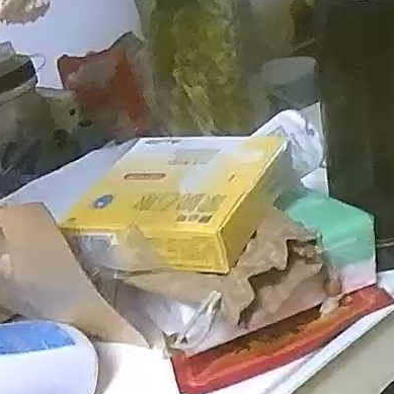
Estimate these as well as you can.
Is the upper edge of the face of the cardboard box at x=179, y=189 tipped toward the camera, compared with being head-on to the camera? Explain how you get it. Normal (right, down, forward): (-0.24, -0.83, -0.50)
Result: nope
